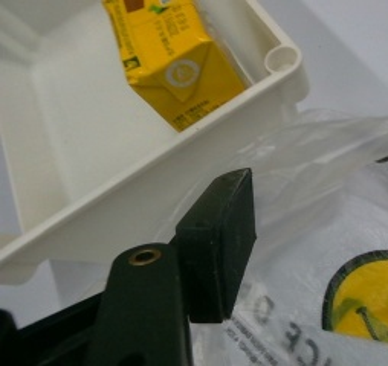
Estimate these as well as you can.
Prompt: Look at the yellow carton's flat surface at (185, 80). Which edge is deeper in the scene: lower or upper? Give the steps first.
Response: Normal (right, down, forward): x=0.25, y=0.79, z=-0.56
Result: the lower edge

